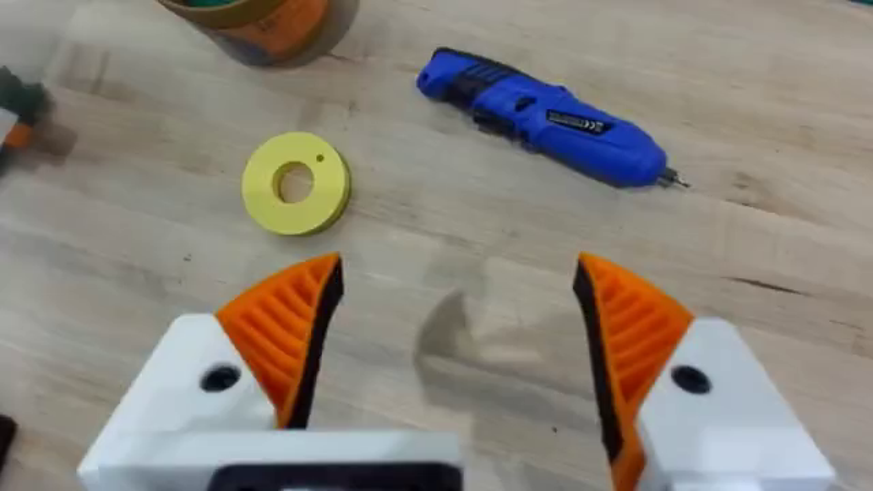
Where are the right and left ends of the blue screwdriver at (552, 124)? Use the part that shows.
(686, 188) and (424, 62)
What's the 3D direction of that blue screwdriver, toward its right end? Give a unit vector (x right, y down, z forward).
x=0.86, y=0.48, z=-0.17
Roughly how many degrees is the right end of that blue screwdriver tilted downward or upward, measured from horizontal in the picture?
downward by 26 degrees
